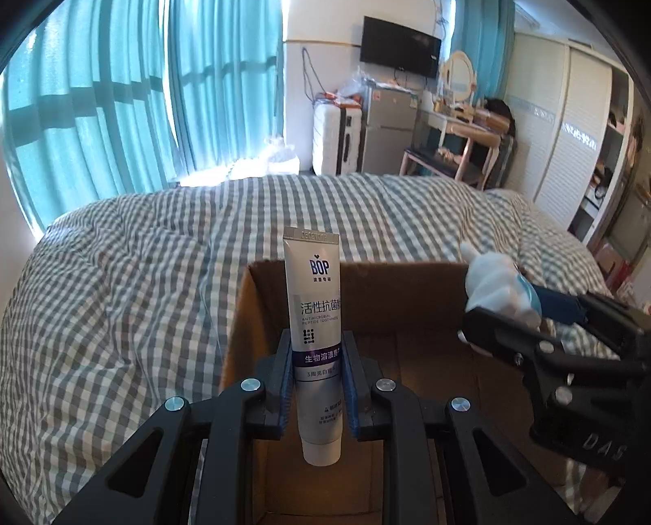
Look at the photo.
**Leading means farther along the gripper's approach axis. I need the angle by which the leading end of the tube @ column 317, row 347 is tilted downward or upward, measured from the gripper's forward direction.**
Upward by 75°.

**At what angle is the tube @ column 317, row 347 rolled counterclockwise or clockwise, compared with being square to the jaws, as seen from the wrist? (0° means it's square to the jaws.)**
Counterclockwise by 4°.

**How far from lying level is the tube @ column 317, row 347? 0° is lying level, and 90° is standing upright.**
40°.

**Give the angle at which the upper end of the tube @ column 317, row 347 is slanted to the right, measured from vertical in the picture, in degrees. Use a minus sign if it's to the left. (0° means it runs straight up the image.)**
-3

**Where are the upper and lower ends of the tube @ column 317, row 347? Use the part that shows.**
column 310, row 225 and column 324, row 466

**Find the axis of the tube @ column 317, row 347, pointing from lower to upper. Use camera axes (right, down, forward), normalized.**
(-0.05, -1.00, 0.04)

